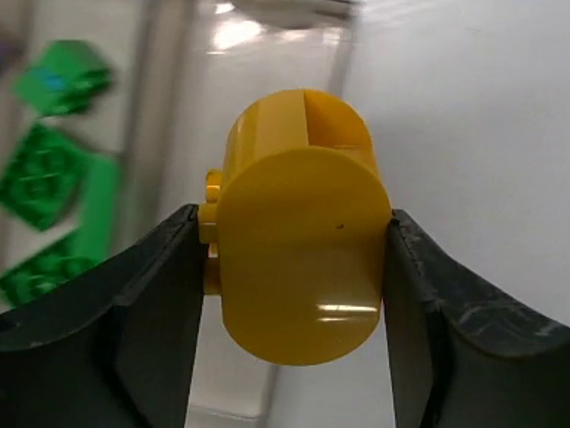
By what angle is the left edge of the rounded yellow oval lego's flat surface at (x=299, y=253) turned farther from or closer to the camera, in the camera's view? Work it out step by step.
Normal (right, down, forward): (0.01, 0.50, -0.86)
Result: Closer by 2°.

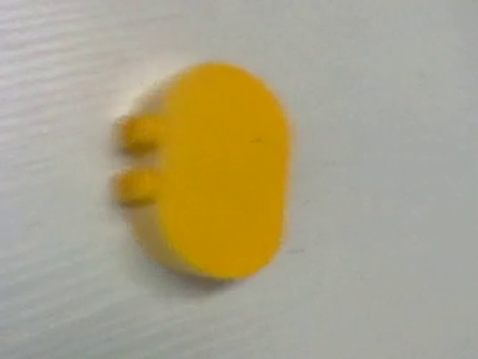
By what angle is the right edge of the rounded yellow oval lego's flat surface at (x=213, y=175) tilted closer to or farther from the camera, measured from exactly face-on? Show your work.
Normal (right, down, forward): (0.34, -0.09, -0.93)
Result: Farther by 19°.

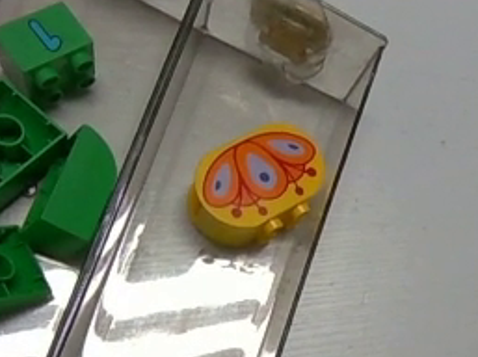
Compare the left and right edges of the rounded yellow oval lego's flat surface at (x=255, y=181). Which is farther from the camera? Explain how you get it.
Normal (right, down, forward): (0.17, -0.33, -0.93)
Result: Right.

